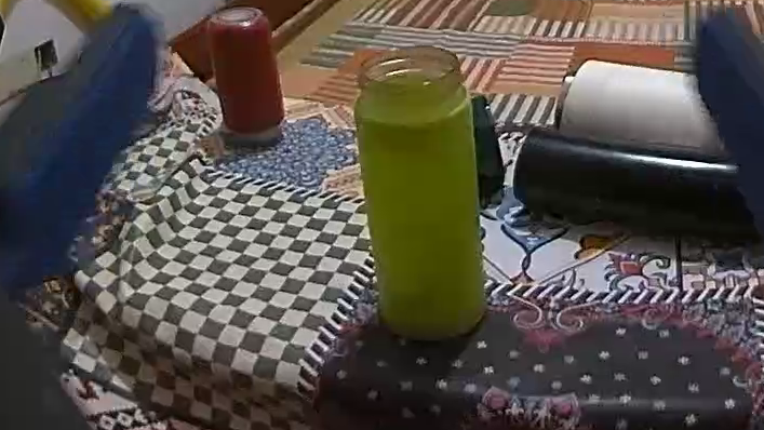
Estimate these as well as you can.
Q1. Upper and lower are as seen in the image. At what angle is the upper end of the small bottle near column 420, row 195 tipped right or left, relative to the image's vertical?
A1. Left by 6 degrees.

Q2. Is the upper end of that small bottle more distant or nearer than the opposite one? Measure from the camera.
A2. Nearer.

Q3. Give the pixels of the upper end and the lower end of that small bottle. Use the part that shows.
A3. column 406, row 49 and column 435, row 339

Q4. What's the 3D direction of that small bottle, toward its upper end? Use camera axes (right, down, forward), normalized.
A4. (-0.10, -0.82, -0.56)

